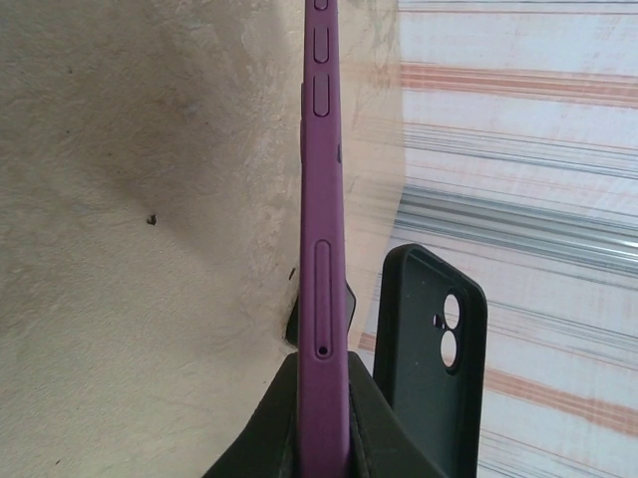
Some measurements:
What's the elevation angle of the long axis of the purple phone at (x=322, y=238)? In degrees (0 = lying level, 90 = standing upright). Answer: 18 degrees.
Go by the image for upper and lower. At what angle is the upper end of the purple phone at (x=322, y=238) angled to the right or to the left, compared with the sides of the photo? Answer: Left by 1 degree.
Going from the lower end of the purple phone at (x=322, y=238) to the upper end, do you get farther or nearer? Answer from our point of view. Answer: Farther.
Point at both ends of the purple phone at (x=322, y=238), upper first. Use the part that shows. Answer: (x=319, y=0) and (x=324, y=477)
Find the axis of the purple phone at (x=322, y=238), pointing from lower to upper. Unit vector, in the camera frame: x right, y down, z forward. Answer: (-0.01, -0.95, 0.32)
